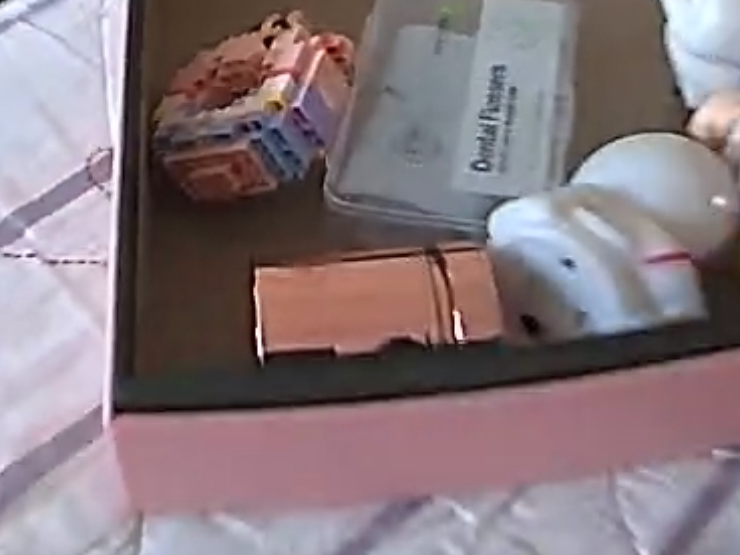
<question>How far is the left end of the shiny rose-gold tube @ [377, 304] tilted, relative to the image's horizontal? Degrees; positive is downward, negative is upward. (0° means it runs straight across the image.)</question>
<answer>5</answer>
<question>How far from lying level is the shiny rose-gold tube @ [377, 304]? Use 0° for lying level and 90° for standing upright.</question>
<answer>1°</answer>
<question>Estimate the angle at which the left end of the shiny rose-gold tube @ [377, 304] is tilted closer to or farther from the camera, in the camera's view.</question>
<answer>8° closer to the camera</answer>
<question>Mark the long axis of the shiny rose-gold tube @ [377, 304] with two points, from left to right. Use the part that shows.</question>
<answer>[253, 314] and [499, 291]</answer>
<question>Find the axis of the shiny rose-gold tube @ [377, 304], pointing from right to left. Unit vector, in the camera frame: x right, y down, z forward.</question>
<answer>x=-0.99, y=0.08, z=-0.13</answer>
